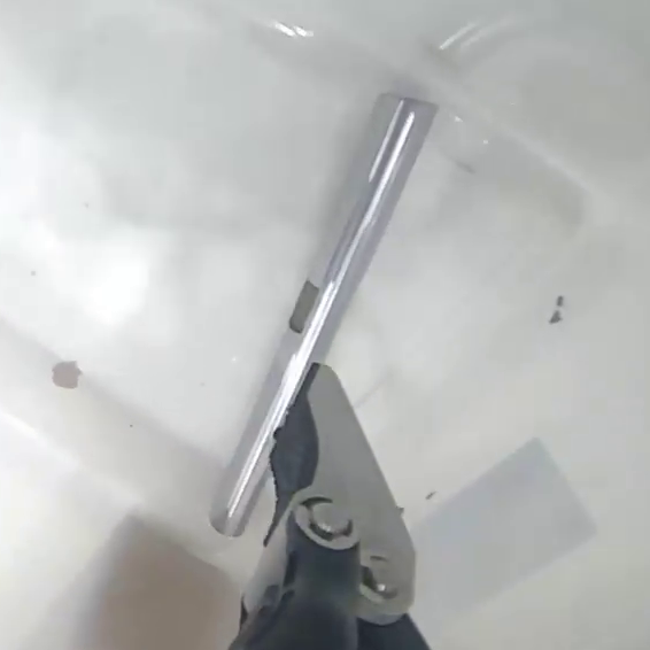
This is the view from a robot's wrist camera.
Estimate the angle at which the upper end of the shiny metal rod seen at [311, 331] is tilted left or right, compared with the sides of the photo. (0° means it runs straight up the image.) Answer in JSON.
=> {"direction": "right", "degrees": 25}
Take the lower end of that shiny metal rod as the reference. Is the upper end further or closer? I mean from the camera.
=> closer
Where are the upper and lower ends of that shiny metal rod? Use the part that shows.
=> [416, 99] and [214, 529]
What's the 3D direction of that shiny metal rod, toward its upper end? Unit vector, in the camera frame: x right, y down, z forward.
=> (0.37, -0.87, -0.33)
